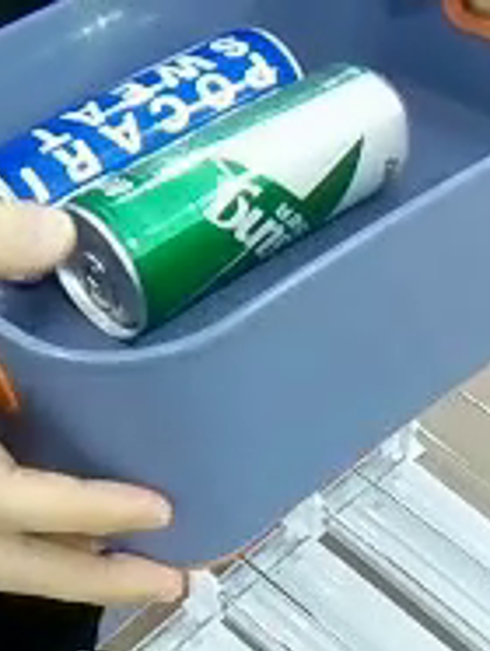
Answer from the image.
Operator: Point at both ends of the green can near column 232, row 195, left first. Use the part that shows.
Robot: column 66, row 296 and column 403, row 102
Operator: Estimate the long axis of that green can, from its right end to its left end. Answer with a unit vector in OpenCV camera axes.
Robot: (-0.72, 0.49, -0.50)
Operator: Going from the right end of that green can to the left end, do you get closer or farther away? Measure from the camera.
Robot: closer
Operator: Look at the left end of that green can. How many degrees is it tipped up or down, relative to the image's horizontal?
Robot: 30° down
